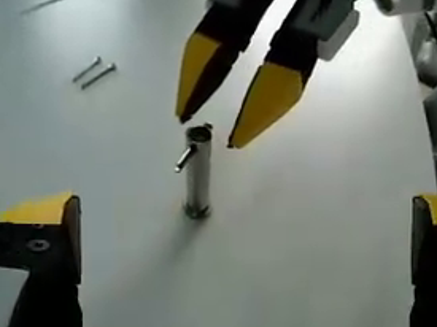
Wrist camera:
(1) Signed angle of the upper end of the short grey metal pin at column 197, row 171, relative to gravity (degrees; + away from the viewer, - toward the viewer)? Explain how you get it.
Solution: Ends: upper column 198, row 124; lower column 197, row 218
Axis, lower to upper (right, down, forward): x=0.05, y=-0.70, z=-0.71
Up: x=0.07, y=-0.71, z=-0.70
Result: -1
